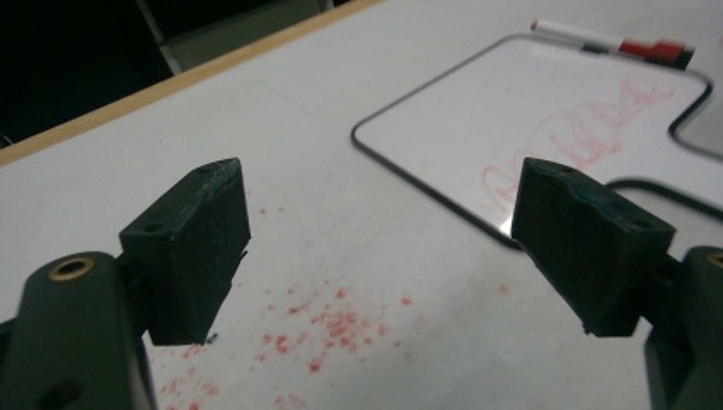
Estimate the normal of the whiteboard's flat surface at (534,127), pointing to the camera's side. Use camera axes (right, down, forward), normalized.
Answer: (-0.16, -0.70, -0.70)
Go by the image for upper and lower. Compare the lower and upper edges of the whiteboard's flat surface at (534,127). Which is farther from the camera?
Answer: Upper.
